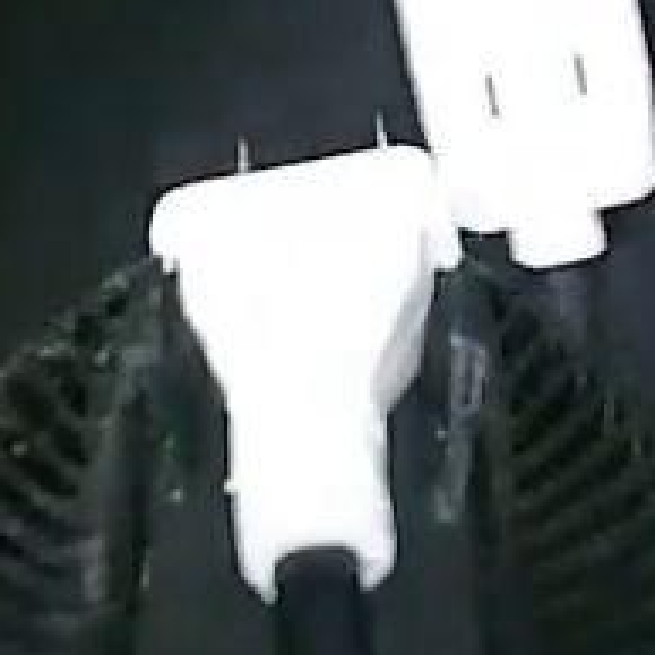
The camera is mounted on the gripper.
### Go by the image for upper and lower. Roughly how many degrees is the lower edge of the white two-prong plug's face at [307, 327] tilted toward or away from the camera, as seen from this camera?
toward by 26 degrees

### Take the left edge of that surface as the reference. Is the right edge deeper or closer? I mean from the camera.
closer

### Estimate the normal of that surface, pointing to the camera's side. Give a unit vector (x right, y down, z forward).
(-0.12, -0.44, -0.89)

